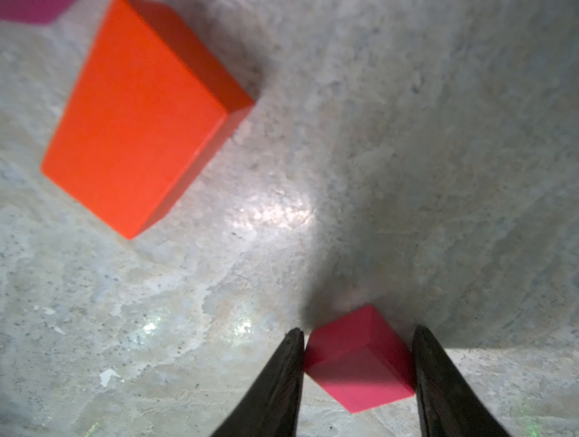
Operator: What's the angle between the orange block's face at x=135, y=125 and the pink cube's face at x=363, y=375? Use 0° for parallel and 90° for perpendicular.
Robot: 2 degrees
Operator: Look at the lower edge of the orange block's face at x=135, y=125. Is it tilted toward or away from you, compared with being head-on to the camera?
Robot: away
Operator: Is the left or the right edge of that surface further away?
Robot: left
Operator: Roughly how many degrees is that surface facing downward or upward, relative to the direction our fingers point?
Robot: 0 degrees
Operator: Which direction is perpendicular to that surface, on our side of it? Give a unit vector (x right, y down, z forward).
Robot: x=-0.31, y=0.45, z=-0.84
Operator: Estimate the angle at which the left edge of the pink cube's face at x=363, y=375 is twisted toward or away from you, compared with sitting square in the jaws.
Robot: 5 degrees away
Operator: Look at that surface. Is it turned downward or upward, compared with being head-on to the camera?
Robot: down
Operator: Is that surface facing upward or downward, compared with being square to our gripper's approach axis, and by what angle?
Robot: 2 degrees down
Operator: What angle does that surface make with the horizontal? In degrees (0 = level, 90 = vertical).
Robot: 2 degrees
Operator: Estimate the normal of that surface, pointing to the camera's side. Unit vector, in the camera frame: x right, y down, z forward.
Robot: x=-0.32, y=0.48, z=-0.82
